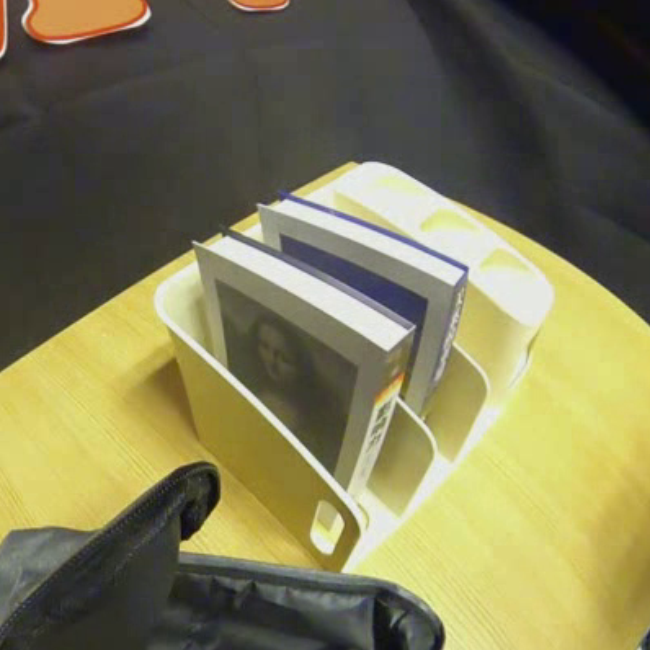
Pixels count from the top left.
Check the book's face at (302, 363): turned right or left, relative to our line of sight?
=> left
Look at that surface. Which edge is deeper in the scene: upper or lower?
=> lower
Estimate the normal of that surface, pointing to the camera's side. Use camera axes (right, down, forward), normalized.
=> [-0.67, 0.44, -0.60]
